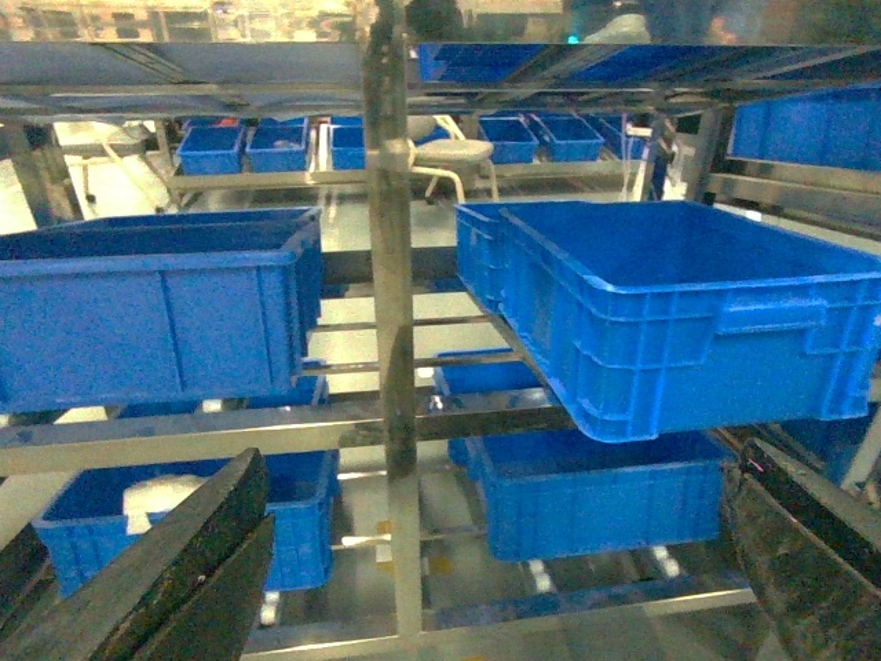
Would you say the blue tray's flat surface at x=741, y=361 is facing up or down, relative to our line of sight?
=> down
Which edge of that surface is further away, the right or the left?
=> right
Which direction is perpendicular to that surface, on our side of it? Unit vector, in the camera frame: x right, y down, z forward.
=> x=0.13, y=0.43, z=-0.89
